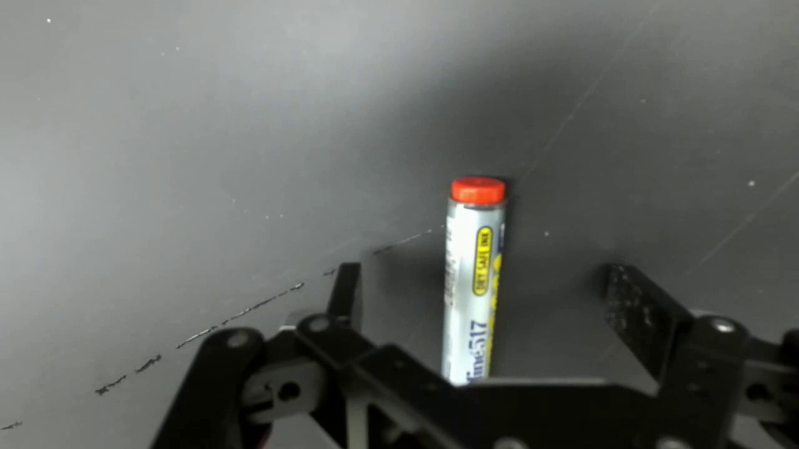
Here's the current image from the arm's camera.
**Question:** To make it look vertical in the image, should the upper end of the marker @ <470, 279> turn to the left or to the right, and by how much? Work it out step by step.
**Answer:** Ends: upper <481, 177>; lower <460, 385>
Result: Turn it left by 6°

